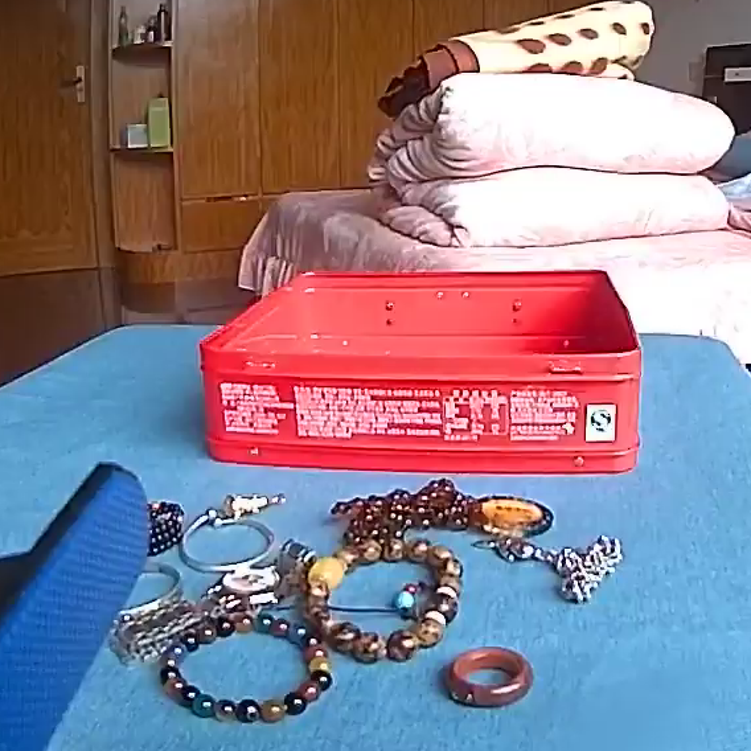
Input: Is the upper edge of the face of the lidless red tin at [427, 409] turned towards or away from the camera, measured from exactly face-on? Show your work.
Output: Normal (right, down, forward): x=-0.19, y=0.29, z=-0.94
Result: Towards.
